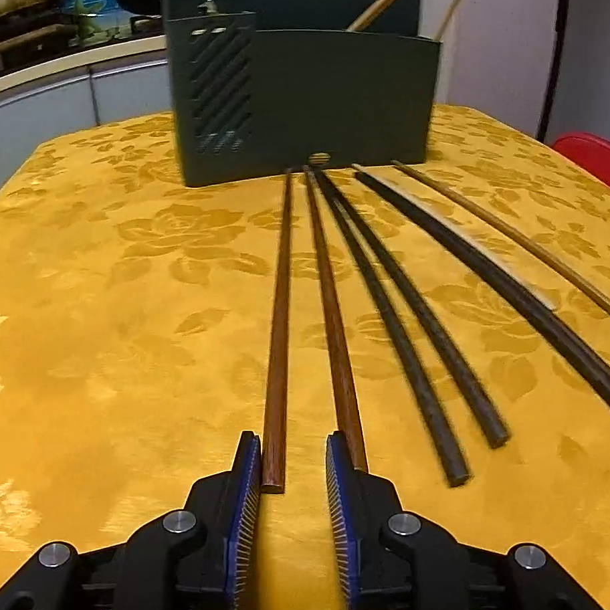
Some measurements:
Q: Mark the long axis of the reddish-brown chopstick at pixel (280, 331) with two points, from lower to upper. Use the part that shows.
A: (272, 493) and (289, 170)
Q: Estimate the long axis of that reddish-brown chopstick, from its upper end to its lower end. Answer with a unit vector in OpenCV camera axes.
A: [0.01, 0.64, -0.77]
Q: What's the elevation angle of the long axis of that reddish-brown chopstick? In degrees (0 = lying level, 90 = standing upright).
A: 0 degrees
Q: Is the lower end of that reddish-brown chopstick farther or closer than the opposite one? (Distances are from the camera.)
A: closer
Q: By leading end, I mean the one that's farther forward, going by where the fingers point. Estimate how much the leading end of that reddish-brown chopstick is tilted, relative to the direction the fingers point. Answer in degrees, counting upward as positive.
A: 30
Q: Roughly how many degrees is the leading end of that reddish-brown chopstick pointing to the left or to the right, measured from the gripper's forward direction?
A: 1 degree right
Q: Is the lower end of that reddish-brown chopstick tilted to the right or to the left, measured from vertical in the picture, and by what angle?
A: 3 degrees left
